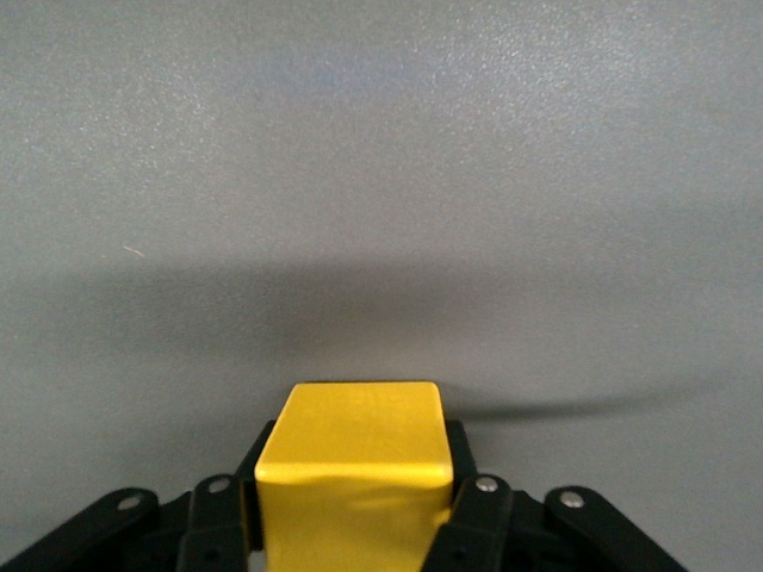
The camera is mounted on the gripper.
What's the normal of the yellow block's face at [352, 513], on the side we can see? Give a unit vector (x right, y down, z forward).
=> x=-0.02, y=0.23, z=-0.97
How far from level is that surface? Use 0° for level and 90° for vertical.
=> 2°
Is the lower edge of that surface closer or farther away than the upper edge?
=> farther away
